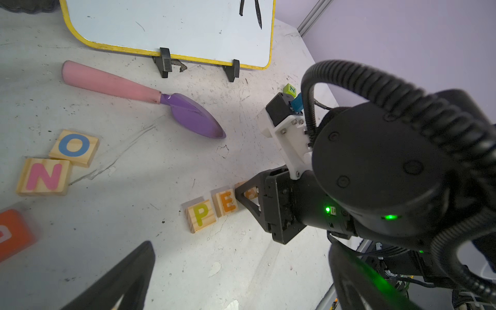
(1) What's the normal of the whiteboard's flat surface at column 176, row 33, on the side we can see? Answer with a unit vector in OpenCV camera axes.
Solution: [0.63, 0.25, -0.73]
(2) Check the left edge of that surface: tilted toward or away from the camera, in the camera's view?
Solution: Toward
